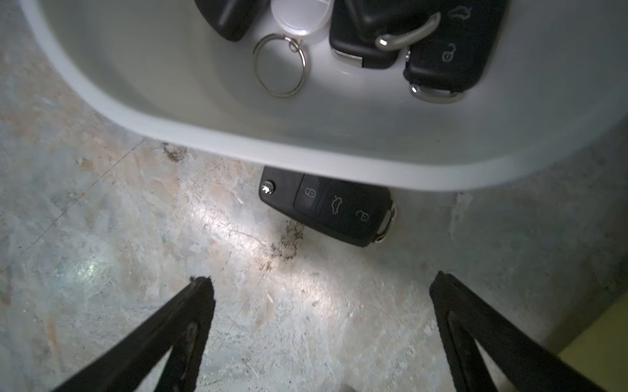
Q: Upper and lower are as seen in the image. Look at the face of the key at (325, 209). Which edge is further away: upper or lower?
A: Lower.
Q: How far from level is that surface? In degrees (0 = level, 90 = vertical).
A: 5 deg.
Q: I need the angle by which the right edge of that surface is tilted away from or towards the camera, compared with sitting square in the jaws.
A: Towards by 8 deg.
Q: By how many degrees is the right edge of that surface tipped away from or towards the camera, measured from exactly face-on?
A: Towards by 6 deg.
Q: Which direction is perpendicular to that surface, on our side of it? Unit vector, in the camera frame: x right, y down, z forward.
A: [-0.15, 0.14, -0.98]
